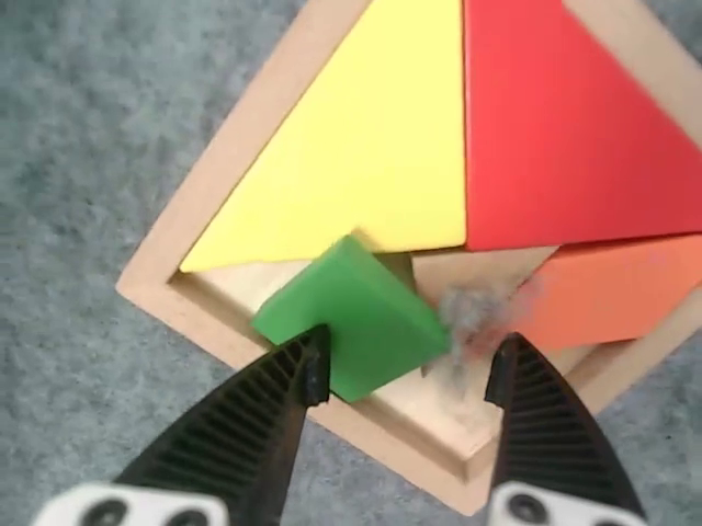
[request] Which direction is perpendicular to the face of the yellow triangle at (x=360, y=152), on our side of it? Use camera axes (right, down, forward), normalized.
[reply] x=-0.04, y=0.37, z=-0.93
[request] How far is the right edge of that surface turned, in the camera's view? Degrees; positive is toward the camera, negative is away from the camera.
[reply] 1
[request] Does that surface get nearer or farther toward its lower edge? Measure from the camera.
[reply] farther
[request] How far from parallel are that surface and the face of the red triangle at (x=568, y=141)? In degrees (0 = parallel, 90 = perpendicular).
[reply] 2°
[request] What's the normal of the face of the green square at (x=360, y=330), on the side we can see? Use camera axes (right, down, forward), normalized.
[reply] x=-0.19, y=0.52, z=-0.83
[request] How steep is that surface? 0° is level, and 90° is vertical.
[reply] 14°
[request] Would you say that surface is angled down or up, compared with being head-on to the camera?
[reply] down
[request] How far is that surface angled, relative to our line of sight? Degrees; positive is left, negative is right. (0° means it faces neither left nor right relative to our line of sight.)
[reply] 13
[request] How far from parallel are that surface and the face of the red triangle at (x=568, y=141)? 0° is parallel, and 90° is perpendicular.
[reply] 15°
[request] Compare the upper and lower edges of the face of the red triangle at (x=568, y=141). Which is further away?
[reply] lower
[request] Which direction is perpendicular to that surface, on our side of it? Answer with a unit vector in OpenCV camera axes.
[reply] x=0.00, y=0.37, z=-0.93
